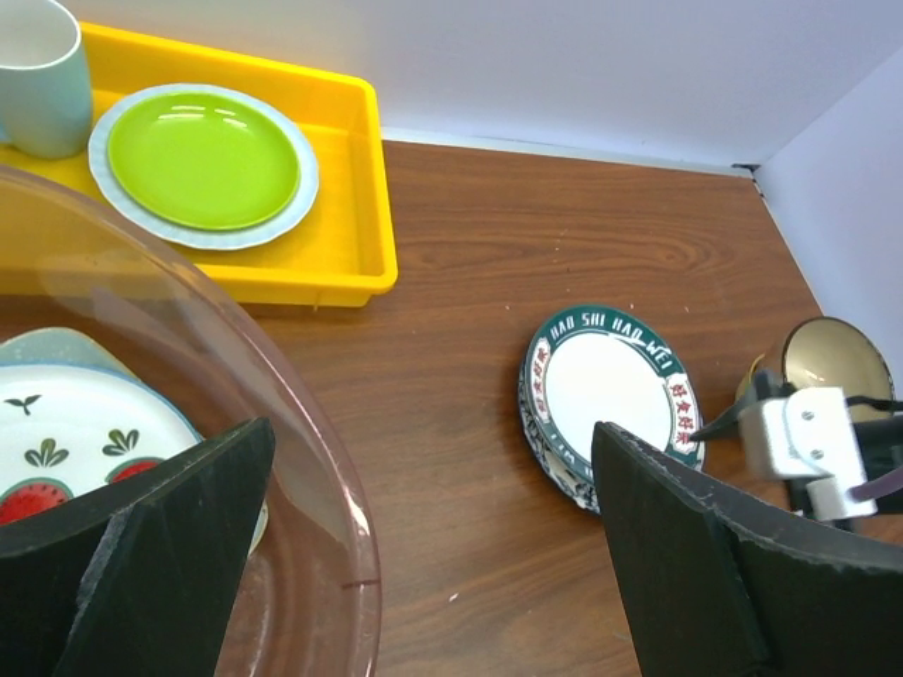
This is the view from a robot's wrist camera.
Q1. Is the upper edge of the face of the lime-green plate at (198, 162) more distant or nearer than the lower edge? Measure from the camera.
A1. more distant

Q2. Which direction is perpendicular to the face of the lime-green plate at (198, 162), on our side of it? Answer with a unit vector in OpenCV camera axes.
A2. (0.38, -0.38, -0.84)

